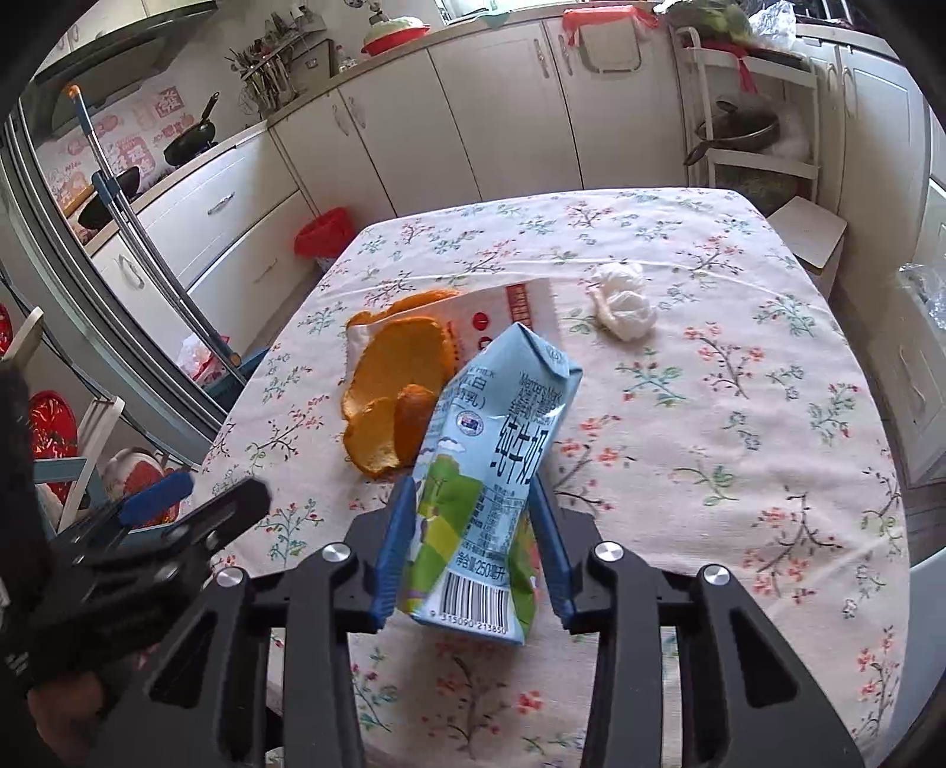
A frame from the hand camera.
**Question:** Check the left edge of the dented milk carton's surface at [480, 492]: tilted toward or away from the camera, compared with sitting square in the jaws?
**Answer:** toward

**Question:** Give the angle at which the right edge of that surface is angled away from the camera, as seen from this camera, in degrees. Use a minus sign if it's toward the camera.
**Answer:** 20

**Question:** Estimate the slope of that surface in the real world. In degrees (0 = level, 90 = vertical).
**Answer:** 39°

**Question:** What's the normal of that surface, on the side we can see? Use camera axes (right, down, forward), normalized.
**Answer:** x=0.32, y=-0.40, z=-0.86

